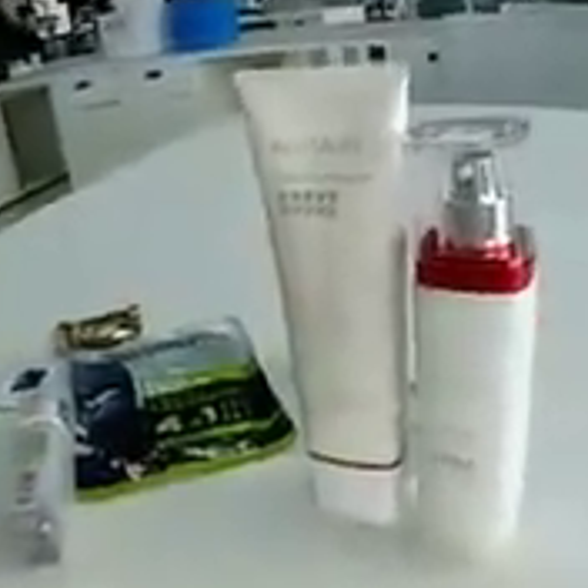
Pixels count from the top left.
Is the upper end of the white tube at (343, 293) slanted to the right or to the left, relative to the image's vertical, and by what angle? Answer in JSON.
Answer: {"direction": "left", "degrees": 6}
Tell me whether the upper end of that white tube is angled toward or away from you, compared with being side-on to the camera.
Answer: toward
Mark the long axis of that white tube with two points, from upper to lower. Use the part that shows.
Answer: (315, 63) and (363, 524)
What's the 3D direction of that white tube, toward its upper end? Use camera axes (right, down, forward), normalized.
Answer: [-0.12, -0.93, -0.36]
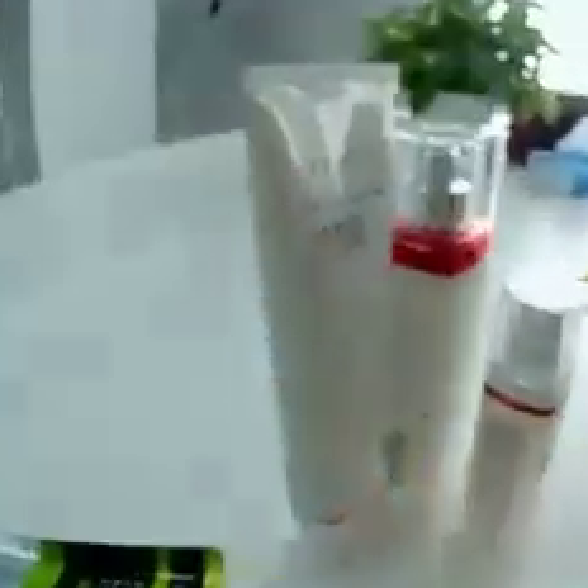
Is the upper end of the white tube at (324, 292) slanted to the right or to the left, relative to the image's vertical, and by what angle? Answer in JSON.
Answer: {"direction": "left", "degrees": 2}
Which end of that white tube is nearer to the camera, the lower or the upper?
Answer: the upper end
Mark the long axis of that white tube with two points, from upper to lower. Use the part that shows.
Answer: (323, 63) and (336, 523)
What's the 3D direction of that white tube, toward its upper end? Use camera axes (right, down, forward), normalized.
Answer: [-0.06, -0.91, -0.40]
